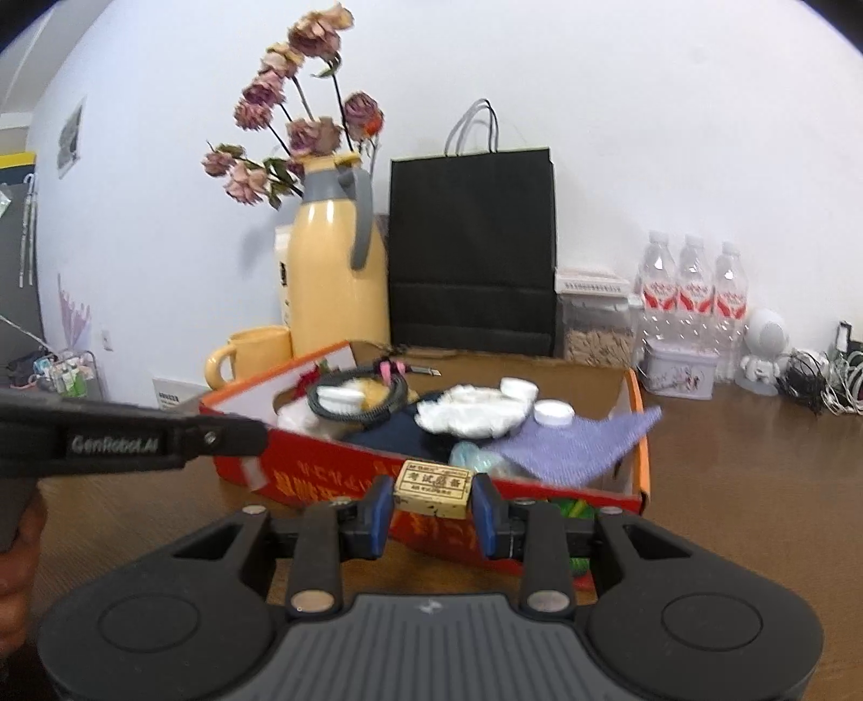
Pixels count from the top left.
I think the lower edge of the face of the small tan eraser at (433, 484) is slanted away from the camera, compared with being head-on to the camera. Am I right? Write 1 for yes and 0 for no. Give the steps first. Normal (right, down, forward): [-0.01, -0.86, -0.50]
Result: 0
